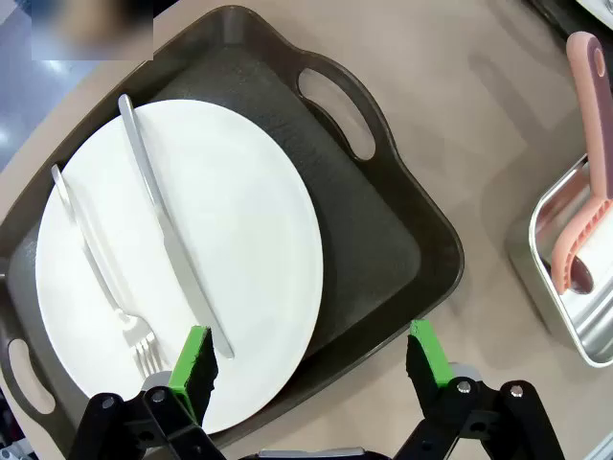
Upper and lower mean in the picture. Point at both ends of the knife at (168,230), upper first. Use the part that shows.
(122,95) and (227,360)

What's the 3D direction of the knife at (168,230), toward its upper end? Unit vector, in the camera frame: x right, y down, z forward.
x=-0.43, y=-0.90, z=0.07

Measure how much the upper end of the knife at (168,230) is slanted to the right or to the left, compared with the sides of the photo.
To the left by 22 degrees

